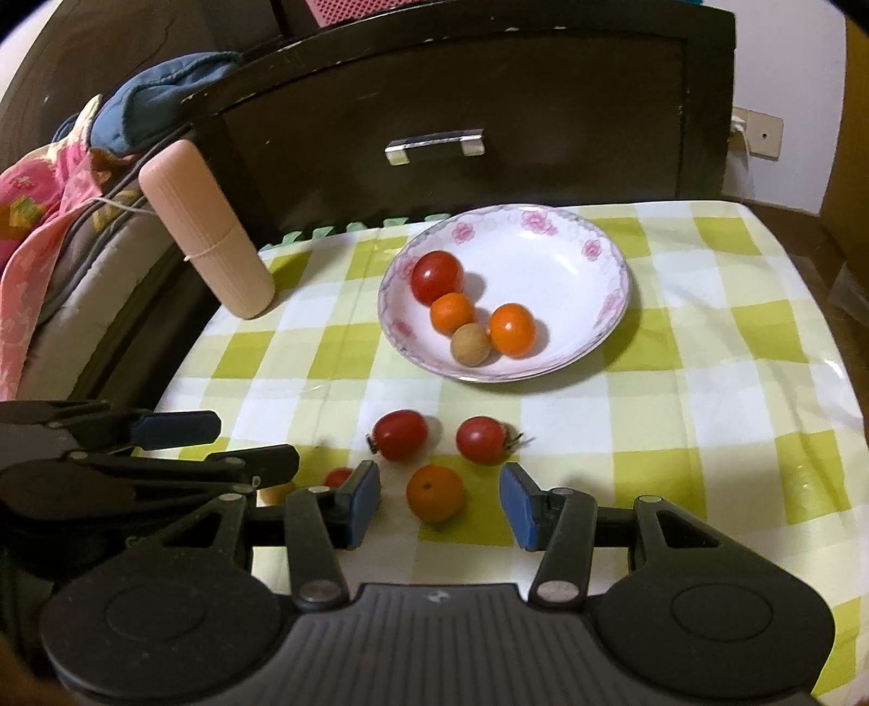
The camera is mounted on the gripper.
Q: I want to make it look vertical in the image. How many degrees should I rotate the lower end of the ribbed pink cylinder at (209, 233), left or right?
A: turn it 30 deg left
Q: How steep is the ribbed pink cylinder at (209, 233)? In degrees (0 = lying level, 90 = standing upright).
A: 83 deg
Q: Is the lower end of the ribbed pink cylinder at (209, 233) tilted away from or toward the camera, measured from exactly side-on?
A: away from the camera
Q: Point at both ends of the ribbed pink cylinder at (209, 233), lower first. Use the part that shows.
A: (260, 316) and (163, 149)
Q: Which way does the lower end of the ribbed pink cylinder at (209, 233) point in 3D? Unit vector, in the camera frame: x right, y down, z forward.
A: x=0.18, y=0.63, z=0.75
